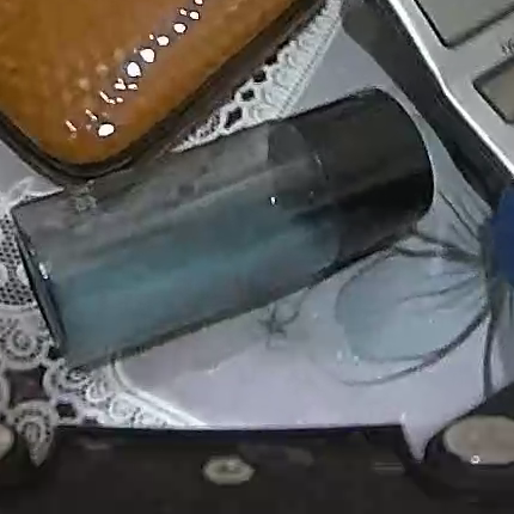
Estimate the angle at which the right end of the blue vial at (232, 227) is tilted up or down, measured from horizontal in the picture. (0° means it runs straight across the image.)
up by 23°
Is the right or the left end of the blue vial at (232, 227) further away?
right
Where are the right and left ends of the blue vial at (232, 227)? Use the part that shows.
(425, 142) and (37, 304)
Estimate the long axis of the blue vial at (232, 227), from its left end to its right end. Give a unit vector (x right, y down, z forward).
[0.89, -0.39, 0.24]
